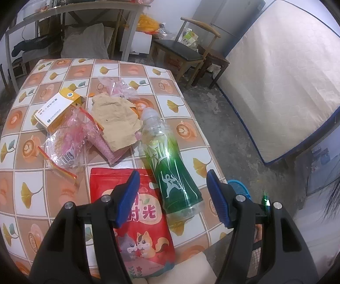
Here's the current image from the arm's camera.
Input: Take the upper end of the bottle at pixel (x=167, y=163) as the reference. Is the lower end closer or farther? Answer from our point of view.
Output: closer
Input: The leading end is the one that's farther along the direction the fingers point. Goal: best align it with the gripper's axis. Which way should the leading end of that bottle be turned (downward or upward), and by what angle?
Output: turn it 45° down
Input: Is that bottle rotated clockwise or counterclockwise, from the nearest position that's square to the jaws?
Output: CCW
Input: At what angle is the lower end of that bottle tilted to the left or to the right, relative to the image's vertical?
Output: 21° right
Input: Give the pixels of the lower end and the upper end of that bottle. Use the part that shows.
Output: (x=189, y=218) and (x=146, y=107)
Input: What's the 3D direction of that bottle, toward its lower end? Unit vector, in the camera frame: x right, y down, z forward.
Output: x=0.34, y=0.83, z=-0.45
